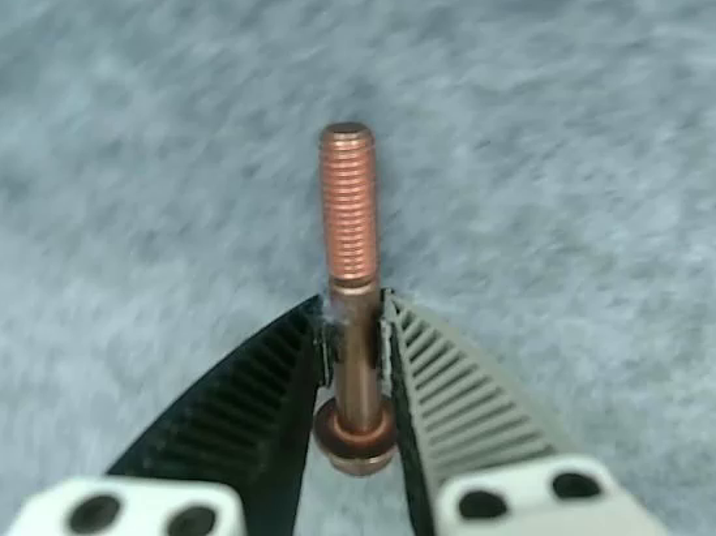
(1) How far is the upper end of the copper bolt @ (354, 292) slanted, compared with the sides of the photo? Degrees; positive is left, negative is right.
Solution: 3
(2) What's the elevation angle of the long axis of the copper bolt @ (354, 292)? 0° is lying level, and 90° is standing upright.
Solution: 11 deg
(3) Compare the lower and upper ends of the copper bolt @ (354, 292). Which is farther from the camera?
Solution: the lower end
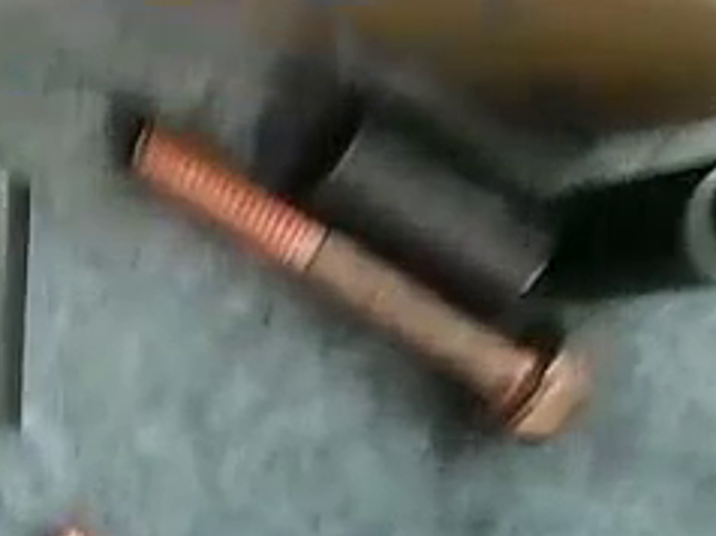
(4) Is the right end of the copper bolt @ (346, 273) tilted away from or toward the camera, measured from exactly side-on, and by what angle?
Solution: away from the camera by 10 deg
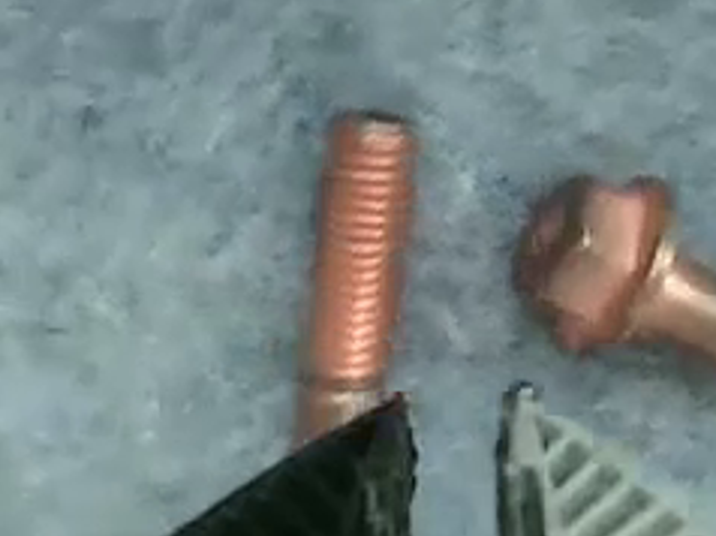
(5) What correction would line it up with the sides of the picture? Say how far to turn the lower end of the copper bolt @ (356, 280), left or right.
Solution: turn it right by 8 deg
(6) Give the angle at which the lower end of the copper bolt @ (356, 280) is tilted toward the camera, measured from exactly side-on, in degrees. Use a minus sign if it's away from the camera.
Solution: -17
